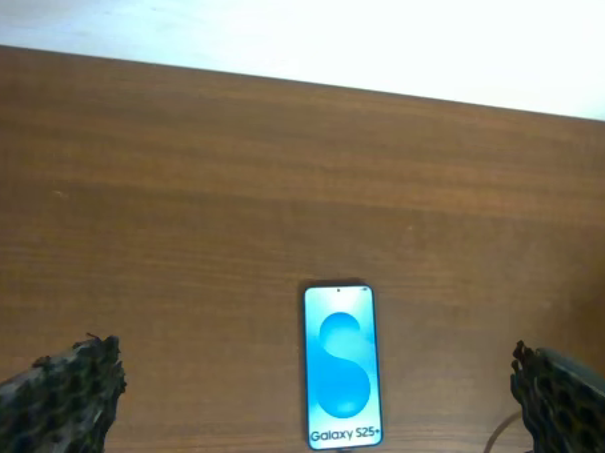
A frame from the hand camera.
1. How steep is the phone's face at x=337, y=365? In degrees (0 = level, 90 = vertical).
2°.
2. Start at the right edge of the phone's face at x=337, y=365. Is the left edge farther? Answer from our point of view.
No.
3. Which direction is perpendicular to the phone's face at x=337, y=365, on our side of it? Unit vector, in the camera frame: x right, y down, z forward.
[0.08, -0.22, -0.97]
